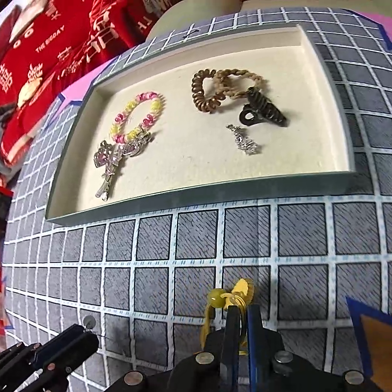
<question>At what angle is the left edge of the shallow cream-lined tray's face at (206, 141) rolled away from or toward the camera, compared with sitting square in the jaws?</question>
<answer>Away by 13°</answer>
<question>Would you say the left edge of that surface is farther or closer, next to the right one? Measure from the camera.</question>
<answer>Farther</answer>
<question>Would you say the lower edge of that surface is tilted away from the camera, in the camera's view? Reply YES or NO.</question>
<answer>NO</answer>
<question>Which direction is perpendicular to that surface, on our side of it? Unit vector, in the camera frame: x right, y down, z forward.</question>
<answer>[-0.40, -0.37, -0.84]</answer>
